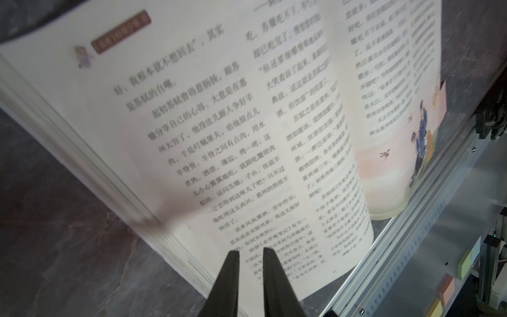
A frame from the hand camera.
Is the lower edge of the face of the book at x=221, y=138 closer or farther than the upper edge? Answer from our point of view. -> farther
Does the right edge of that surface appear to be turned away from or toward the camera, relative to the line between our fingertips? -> away
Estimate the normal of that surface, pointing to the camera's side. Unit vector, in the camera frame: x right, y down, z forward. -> [0.21, 0.39, -0.90]
